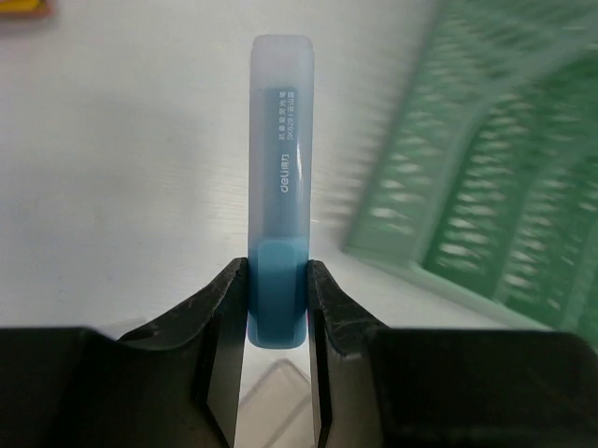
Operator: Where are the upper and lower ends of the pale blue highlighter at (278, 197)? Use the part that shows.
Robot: (282, 34) and (275, 349)
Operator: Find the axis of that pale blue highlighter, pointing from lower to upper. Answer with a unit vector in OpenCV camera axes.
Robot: x=0.03, y=-0.99, z=-0.13
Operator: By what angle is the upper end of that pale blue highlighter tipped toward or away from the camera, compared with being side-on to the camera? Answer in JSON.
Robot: {"direction": "toward", "degrees": 4}
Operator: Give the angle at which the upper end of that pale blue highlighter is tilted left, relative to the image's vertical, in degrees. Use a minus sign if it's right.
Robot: -1
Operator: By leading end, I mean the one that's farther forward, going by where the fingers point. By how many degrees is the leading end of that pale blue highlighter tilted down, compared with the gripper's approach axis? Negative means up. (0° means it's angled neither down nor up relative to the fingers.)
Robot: -47
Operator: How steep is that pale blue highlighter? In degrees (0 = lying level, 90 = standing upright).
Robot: 5°.
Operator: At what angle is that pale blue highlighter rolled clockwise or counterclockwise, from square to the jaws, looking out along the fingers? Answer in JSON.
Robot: {"direction": "clockwise", "degrees": 2}
